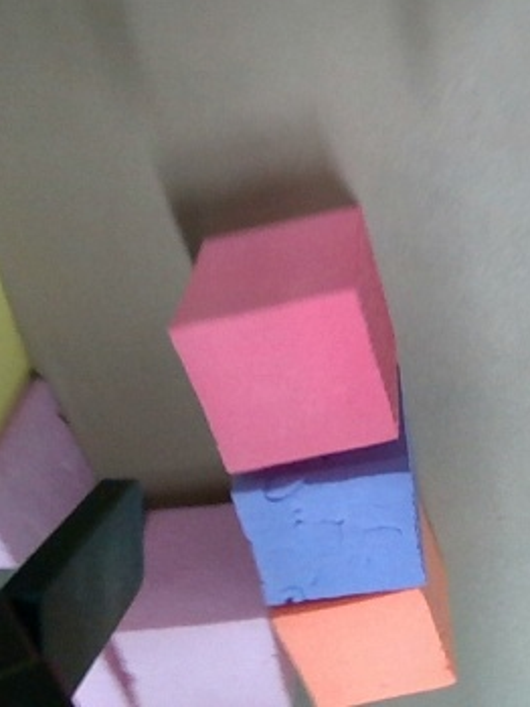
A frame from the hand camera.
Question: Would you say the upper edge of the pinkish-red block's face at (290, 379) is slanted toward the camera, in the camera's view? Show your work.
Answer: Normal (right, down, forward): [-0.06, 0.56, -0.82]
Result: Yes.

